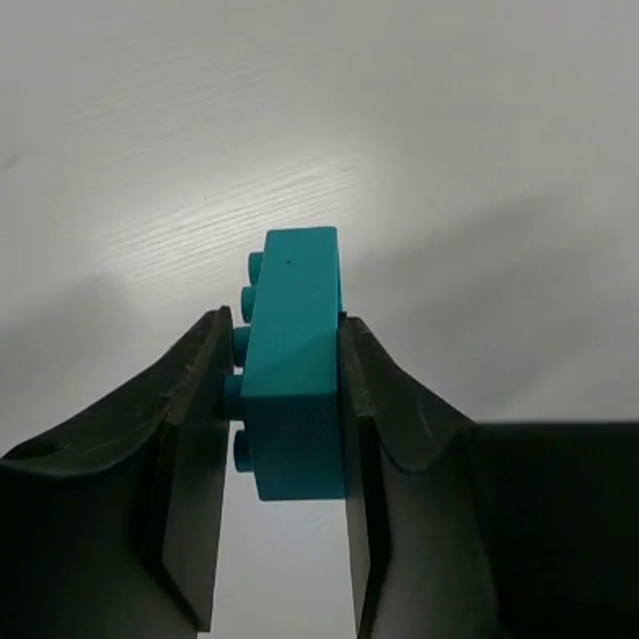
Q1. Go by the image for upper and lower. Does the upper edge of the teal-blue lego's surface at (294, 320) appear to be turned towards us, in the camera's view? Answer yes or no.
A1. no

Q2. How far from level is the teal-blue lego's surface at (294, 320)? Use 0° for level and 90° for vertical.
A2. 61°

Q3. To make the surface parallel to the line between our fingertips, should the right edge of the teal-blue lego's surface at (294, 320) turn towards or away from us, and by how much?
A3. turn it away from us by 3°

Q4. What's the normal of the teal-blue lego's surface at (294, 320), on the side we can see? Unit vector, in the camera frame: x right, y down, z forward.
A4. x=-0.06, y=-0.80, z=-0.60

